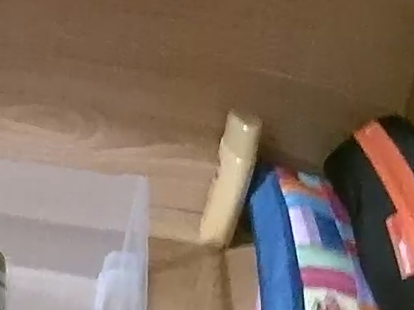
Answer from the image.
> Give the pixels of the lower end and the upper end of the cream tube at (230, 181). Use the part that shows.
(211, 247) and (246, 114)
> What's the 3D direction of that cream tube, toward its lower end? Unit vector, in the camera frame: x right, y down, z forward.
[-0.21, 0.88, 0.43]
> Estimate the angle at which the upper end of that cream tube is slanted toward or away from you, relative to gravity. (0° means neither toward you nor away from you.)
0 degrees
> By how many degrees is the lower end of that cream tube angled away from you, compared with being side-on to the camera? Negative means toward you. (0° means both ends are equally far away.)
28
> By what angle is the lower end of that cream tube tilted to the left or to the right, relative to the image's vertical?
Left by 14 degrees
